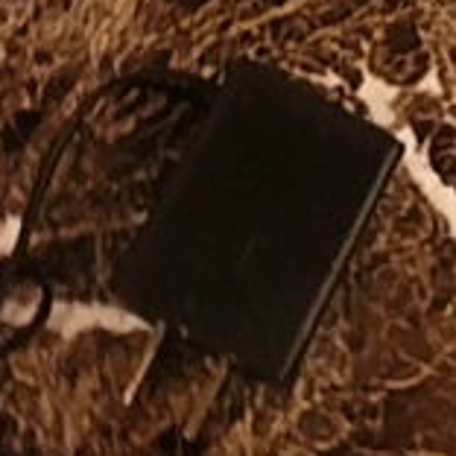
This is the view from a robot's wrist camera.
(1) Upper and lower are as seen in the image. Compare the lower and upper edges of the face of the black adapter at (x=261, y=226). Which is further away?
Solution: upper
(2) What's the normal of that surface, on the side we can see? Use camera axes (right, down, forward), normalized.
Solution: x=0.09, y=-0.16, z=-0.98
